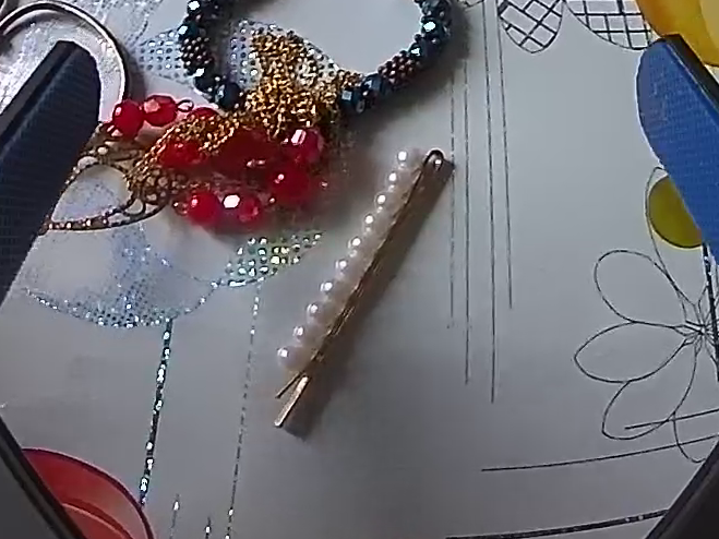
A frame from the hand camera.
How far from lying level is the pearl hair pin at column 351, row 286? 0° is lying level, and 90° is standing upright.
1 degree

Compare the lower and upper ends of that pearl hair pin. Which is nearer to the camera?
the lower end

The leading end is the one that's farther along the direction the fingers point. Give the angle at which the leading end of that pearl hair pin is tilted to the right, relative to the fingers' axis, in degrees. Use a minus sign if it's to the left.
30

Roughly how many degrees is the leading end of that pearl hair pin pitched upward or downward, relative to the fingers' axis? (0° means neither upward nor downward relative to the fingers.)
27 degrees upward

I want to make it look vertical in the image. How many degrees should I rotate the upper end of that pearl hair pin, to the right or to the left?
turn it 31 degrees to the left

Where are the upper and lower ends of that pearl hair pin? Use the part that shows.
column 429, row 145 and column 267, row 421

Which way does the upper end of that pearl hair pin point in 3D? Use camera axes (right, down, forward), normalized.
(0.46, -0.86, 0.20)

